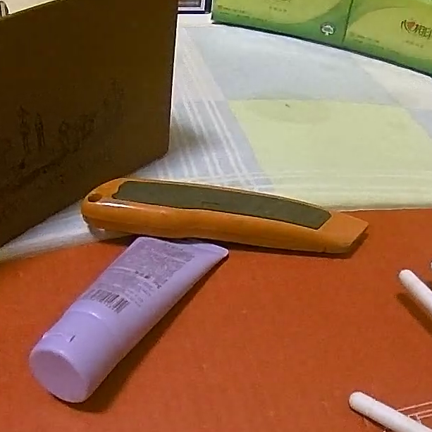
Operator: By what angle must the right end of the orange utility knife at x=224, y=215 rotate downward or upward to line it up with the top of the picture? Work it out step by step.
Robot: Ends: right x=364, y=238; left x=82, y=203
Result: Turn it 7° upward.
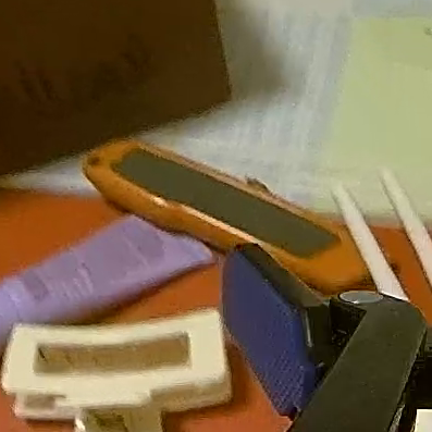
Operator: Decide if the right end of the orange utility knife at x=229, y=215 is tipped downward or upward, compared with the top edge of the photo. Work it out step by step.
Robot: Ends: right x=372, y=270; left x=86, y=158
Result: Downward.
